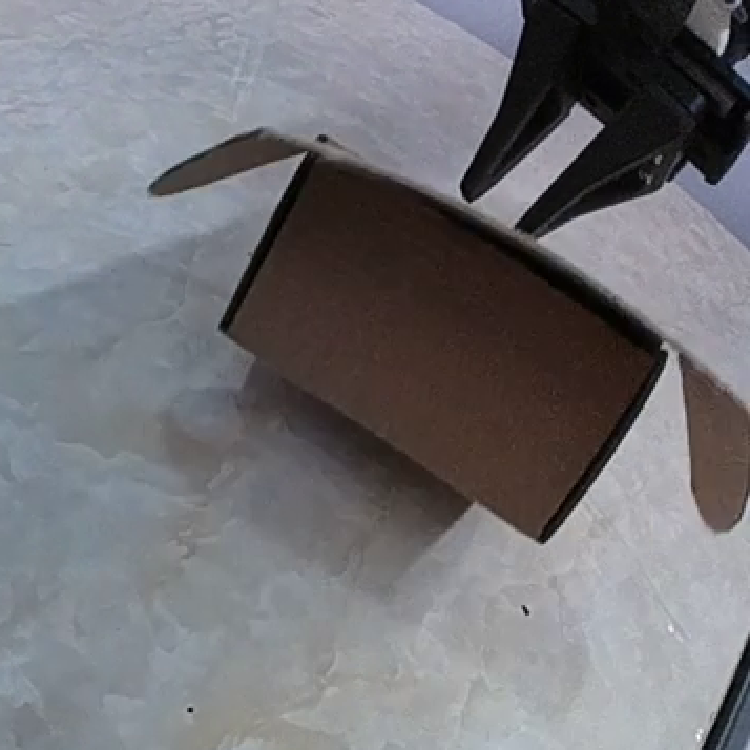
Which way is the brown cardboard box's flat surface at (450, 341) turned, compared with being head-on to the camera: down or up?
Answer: down
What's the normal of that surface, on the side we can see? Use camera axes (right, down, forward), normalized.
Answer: x=-0.19, y=0.18, z=-0.96
